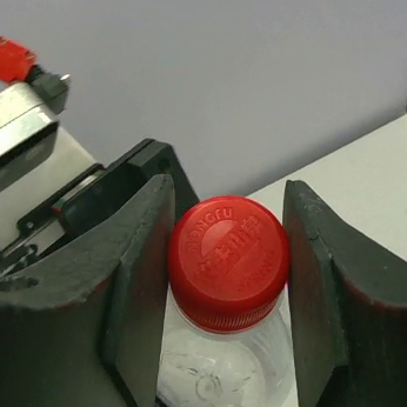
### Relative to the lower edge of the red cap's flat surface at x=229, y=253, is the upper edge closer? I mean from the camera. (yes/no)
No

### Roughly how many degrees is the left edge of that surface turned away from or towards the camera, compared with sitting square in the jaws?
2 degrees towards

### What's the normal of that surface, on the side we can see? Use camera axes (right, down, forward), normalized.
x=-0.02, y=-0.41, z=-0.91

